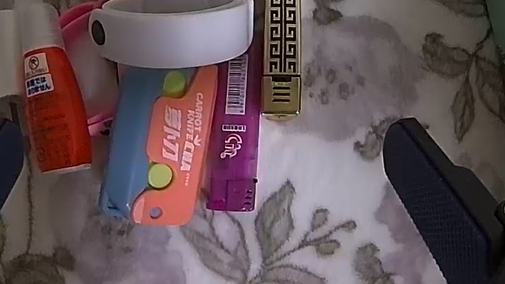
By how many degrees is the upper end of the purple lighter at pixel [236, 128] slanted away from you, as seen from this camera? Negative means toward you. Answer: 2
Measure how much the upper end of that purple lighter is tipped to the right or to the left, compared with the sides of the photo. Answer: 6 deg to the right
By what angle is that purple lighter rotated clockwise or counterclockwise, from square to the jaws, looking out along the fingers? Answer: 7 deg clockwise
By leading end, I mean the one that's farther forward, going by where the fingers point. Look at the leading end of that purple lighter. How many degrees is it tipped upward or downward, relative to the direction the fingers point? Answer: 56 deg upward
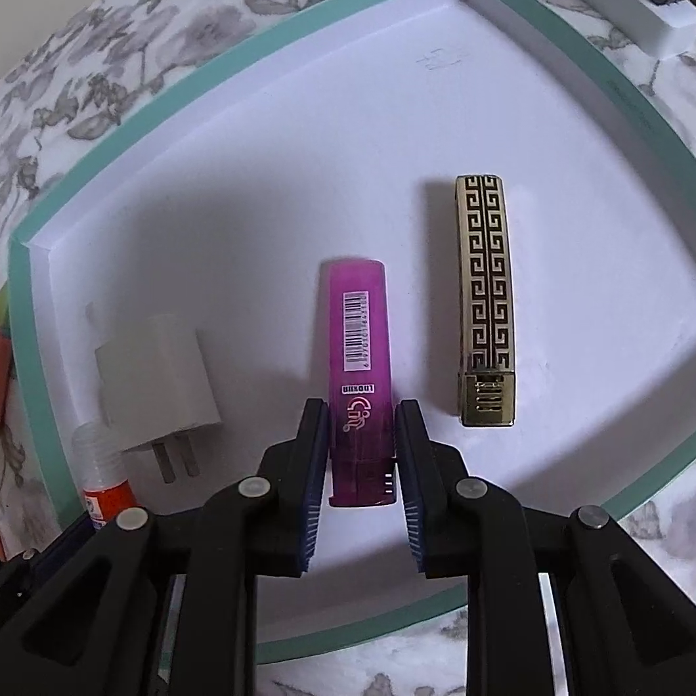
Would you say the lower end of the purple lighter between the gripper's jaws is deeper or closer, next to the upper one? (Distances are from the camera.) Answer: closer
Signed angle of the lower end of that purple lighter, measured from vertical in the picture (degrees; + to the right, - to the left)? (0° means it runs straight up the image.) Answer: 1
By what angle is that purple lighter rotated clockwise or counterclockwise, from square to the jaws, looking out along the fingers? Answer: 1 deg counterclockwise
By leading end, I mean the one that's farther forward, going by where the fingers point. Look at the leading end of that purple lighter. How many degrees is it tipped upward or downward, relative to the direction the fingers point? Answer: 56 deg upward
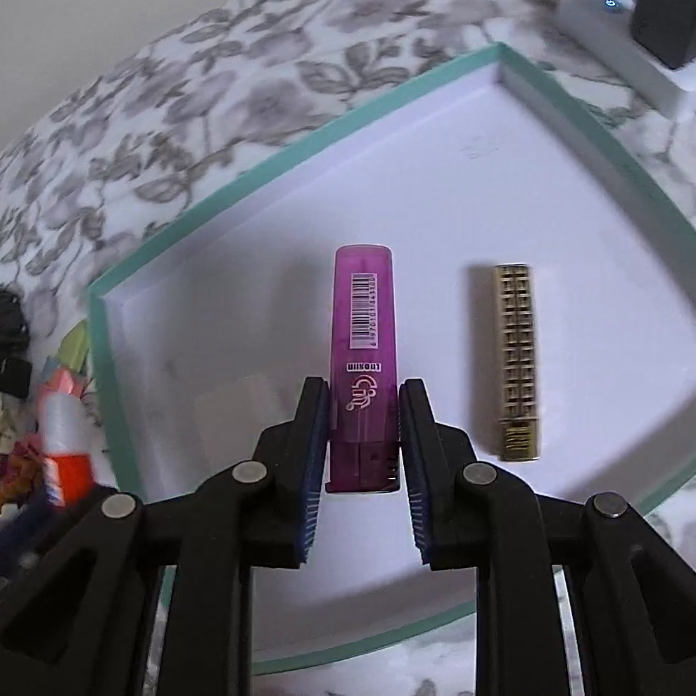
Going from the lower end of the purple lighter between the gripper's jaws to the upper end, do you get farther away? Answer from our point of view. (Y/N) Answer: Y
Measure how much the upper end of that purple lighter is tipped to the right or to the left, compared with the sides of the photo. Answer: 0 deg
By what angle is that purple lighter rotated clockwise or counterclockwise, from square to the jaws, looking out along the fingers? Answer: 0 deg
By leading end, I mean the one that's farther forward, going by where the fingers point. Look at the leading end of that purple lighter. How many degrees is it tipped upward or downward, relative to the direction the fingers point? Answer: 48 deg upward
